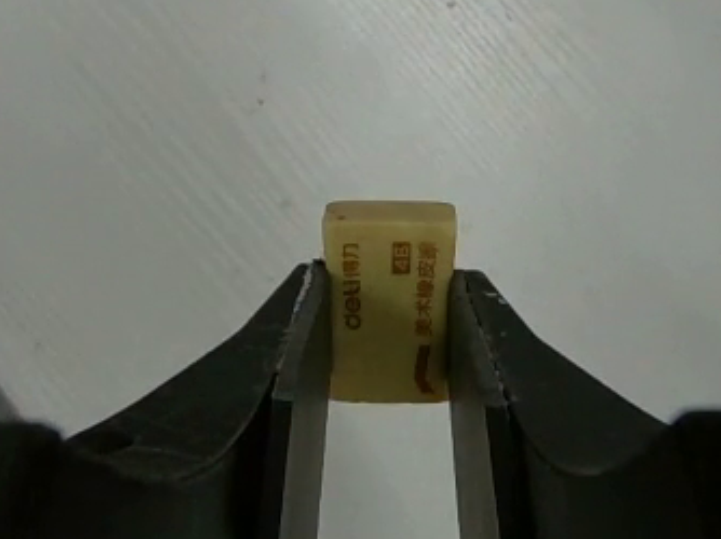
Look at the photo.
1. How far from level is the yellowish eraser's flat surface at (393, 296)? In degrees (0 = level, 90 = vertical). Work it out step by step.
Normal (right, down, forward): [-0.06, 0.32, -0.95]
Up: [-0.01, -0.06, -1.00]
Result: 22 degrees
